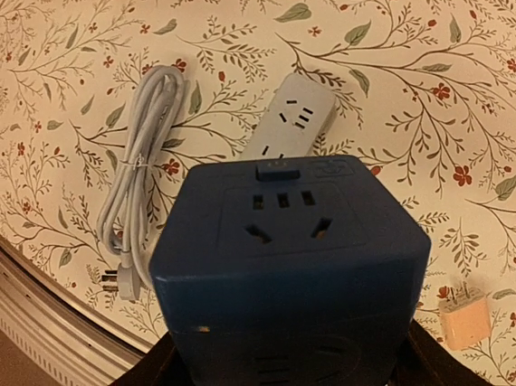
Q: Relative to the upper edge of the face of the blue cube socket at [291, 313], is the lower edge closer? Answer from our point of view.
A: No
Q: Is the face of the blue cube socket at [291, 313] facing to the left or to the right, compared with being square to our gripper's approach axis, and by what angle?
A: Right by 7°
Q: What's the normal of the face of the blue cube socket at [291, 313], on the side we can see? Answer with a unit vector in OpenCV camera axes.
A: x=0.02, y=0.42, z=-0.91
